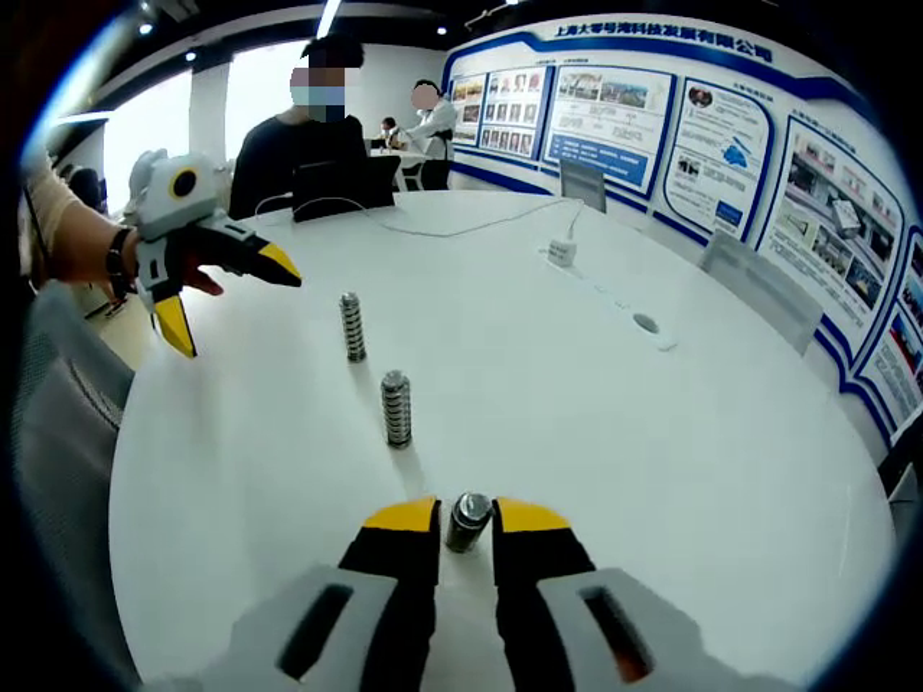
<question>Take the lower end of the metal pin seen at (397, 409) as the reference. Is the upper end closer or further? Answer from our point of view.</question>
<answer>closer</answer>
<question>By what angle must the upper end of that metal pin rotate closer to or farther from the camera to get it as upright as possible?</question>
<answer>0 deg</answer>
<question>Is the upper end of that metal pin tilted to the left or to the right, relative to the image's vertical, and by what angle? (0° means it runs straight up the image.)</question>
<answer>4 deg left</answer>
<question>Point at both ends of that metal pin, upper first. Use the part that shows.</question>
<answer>(394, 370) and (400, 447)</answer>
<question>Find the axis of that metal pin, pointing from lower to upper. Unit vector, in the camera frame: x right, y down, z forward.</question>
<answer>x=0.11, y=-0.78, z=-0.62</answer>
